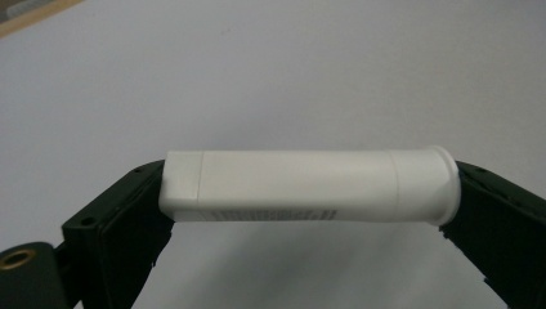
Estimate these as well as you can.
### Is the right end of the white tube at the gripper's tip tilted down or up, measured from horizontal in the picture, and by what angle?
1° up.

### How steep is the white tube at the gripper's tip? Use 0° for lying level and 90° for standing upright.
6°.

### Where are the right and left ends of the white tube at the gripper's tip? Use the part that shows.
(459, 185) and (160, 189)

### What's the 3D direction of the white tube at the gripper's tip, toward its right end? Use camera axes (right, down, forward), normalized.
[1.00, -0.01, 0.01]

